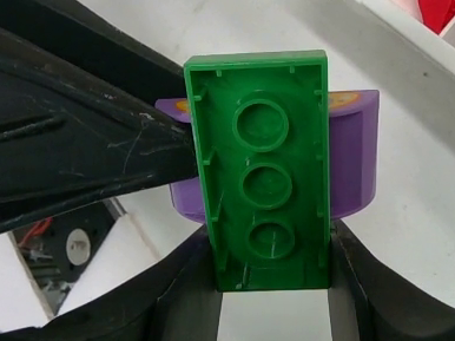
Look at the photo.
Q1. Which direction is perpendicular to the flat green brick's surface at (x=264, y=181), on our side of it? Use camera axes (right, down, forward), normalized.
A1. (-0.08, 0.37, -0.92)

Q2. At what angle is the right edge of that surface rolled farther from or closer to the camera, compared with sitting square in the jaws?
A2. Farther from the camera by 3°

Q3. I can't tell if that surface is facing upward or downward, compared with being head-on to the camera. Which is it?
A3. Downward

